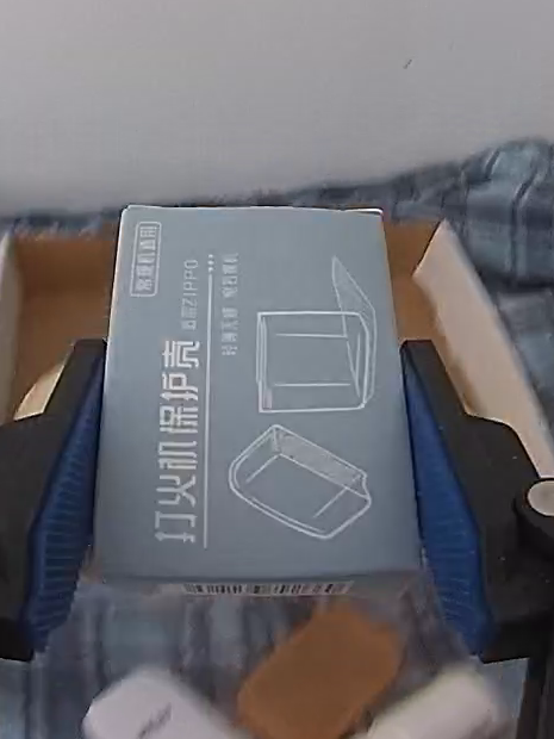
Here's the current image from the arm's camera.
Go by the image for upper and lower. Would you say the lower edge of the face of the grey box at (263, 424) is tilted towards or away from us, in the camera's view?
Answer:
Towards.
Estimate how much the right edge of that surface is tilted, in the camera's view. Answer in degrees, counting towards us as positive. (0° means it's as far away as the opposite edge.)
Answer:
-3
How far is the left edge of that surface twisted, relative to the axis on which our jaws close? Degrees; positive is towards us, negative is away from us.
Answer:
2
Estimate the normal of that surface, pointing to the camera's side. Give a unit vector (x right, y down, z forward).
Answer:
x=0.07, y=-0.37, z=-0.93
